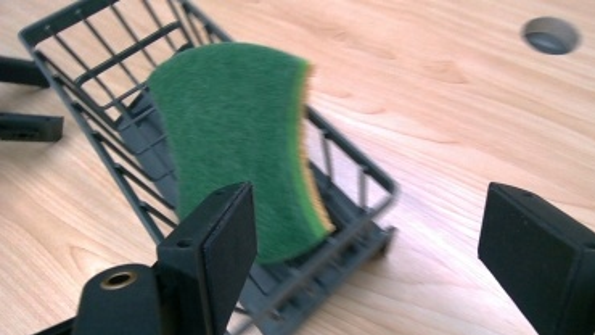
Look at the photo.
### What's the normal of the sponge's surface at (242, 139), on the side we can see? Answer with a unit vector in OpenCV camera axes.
x=-0.38, y=0.09, z=-0.92

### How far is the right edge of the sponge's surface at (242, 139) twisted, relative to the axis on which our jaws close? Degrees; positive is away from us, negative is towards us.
-16

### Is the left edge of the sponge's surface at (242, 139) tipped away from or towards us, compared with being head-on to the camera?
away from us

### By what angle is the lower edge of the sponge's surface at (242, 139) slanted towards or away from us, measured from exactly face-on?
away from us by 2°

